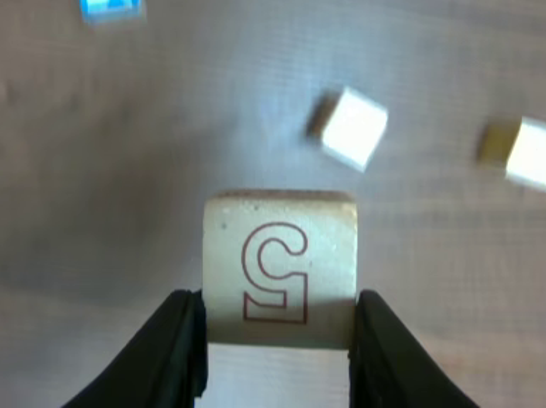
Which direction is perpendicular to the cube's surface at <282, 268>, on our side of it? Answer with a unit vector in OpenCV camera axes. [-0.04, 0.09, -1.00]
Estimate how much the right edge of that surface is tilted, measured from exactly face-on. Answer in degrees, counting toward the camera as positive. 1
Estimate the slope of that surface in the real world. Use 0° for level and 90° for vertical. 12°
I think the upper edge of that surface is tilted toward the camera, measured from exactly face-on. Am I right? yes
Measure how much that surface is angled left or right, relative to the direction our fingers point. 4° left
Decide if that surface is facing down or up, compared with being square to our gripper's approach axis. up
